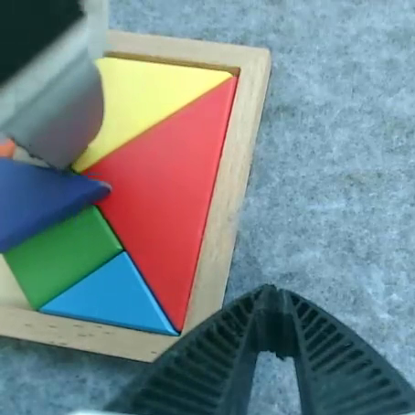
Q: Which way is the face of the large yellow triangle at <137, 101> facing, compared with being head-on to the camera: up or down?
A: up
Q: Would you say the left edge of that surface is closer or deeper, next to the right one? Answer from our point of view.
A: deeper
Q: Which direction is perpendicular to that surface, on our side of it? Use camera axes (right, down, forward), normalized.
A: x=-0.24, y=-0.29, z=-0.93
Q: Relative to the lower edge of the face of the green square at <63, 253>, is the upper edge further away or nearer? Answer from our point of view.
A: further away
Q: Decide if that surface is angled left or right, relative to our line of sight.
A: left
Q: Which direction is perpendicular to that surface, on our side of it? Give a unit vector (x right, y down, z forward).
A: x=-0.24, y=-0.27, z=-0.93
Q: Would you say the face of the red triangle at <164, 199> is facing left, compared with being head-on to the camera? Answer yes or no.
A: yes
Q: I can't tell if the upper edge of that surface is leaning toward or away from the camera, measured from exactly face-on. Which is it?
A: away
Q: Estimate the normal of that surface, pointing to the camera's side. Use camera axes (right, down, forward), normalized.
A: x=-0.22, y=-0.27, z=-0.94
